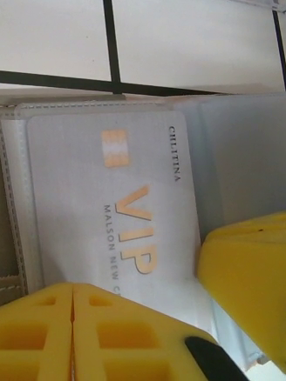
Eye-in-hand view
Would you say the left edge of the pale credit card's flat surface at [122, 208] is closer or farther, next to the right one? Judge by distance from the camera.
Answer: closer
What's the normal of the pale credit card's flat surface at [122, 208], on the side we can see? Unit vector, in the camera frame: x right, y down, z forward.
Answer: x=0.59, y=-0.03, z=-0.81
